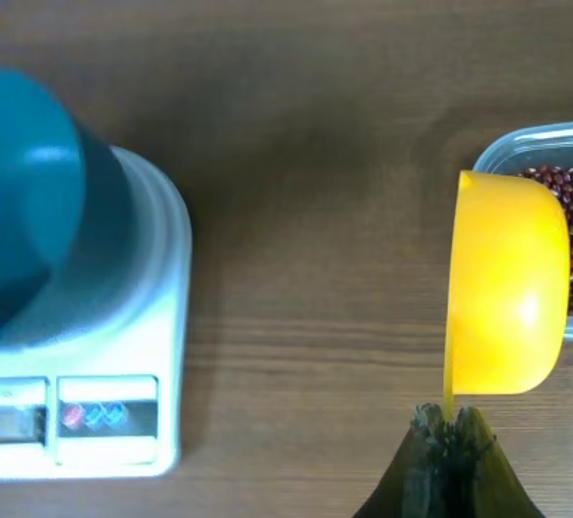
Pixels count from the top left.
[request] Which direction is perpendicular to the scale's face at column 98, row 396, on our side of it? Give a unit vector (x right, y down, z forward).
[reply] (-0.38, -0.12, -0.92)
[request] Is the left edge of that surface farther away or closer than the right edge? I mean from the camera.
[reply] farther away
